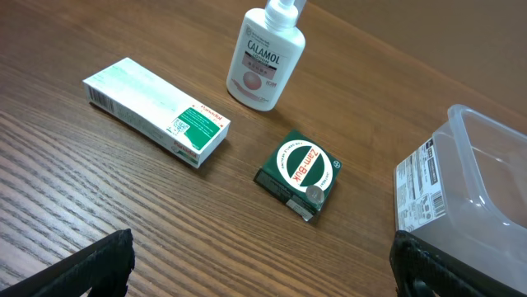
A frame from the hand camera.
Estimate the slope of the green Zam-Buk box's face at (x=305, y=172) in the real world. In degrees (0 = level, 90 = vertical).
5°

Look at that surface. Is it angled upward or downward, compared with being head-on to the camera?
up

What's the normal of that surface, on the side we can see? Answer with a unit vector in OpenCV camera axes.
(0.27, -0.53, -0.80)

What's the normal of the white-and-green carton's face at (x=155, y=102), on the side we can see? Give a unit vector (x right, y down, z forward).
(0.28, -0.58, -0.76)

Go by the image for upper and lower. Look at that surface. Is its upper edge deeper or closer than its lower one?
deeper

